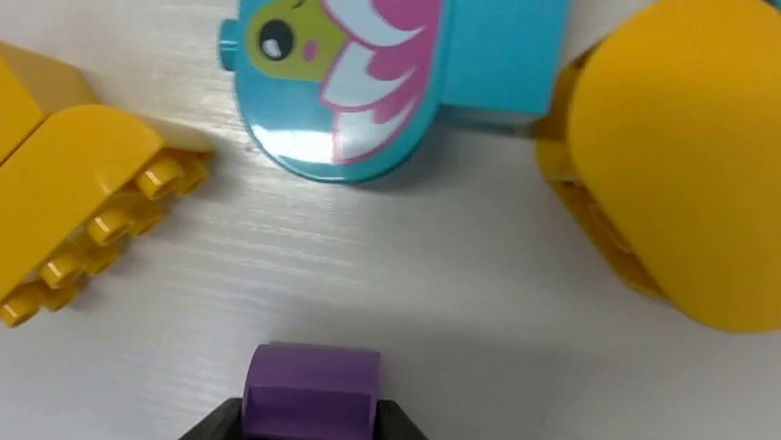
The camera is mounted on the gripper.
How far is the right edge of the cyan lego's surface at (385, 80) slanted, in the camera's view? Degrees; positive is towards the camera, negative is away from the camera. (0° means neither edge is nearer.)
2
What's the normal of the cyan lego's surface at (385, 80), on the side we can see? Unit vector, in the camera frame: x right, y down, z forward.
x=-0.03, y=0.05, z=-1.00
